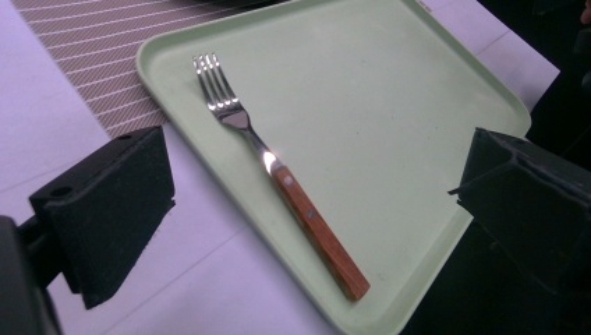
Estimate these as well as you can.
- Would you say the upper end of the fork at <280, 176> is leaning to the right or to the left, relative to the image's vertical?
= to the left
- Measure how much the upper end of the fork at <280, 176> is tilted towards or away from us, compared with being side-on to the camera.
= 19° away from us
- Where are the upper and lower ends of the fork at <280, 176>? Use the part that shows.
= <194, 58> and <365, 294>
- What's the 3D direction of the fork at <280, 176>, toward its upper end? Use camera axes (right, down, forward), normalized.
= [-0.58, -0.77, 0.26]
